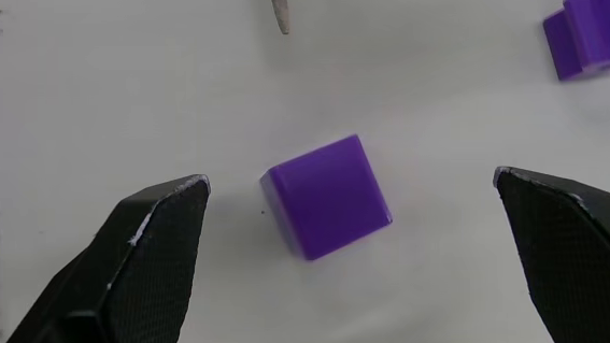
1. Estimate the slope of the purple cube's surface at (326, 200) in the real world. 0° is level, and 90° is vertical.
2 deg
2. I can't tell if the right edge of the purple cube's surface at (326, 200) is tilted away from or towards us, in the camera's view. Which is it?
Away
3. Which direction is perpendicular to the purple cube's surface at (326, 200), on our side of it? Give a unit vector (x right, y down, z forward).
(0.18, -0.12, -0.98)
